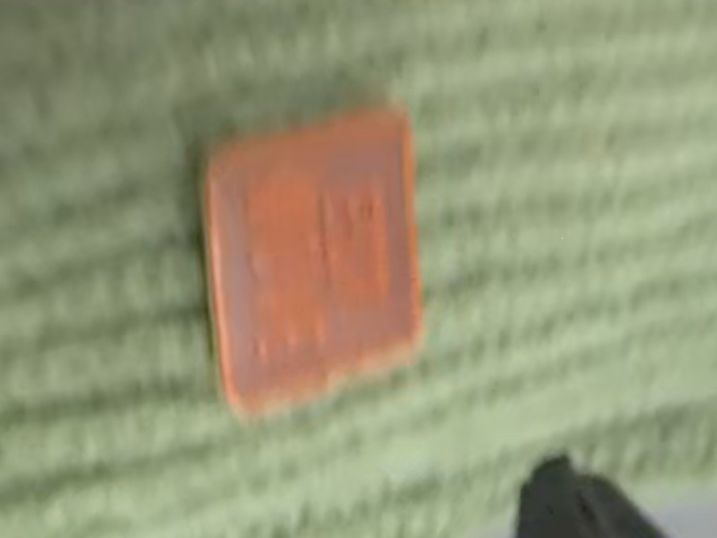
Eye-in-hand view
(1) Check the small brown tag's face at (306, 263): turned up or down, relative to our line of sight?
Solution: Down
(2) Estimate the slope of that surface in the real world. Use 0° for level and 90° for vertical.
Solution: 2 degrees
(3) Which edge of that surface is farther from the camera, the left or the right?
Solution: The right edge
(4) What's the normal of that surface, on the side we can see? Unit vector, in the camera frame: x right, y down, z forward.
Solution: [0.58, 0.42, -0.70]
